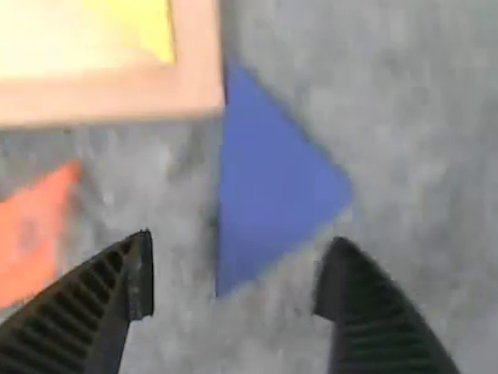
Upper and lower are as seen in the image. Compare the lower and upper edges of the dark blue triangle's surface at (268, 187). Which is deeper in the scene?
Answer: Lower
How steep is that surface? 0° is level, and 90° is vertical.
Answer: 1°
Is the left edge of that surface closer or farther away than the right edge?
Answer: Closer
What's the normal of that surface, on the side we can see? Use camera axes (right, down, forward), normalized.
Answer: (0.10, 0.47, -0.88)
